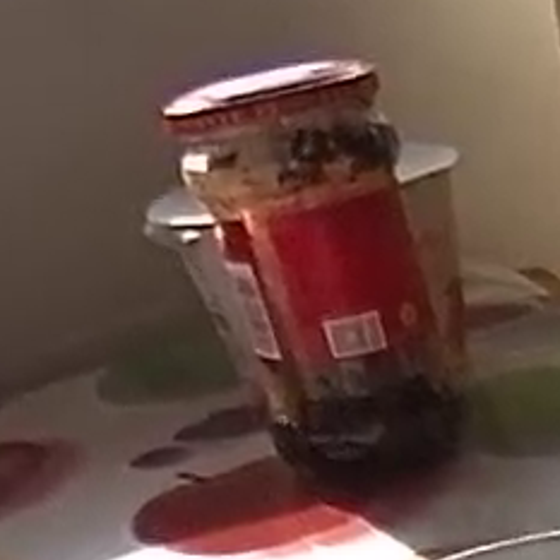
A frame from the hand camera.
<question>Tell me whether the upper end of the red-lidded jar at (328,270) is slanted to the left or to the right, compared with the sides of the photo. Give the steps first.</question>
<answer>Ends: upper (260,71); lower (388,474)
Result: to the left</answer>
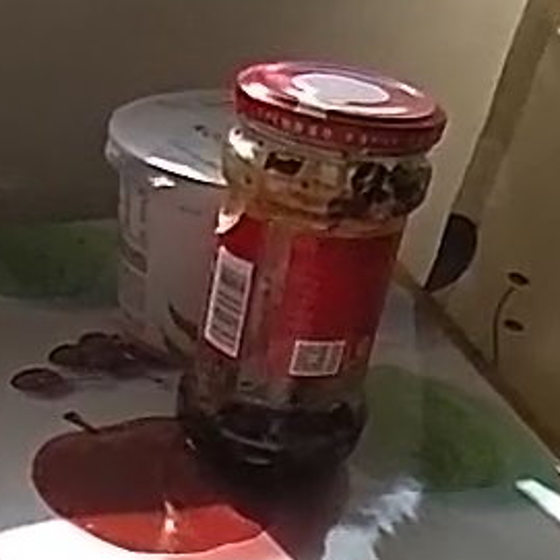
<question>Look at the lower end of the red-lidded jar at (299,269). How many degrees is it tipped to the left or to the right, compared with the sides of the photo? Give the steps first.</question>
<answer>Ends: lower (264,477); upper (339,64)
Result: 10° to the left</answer>
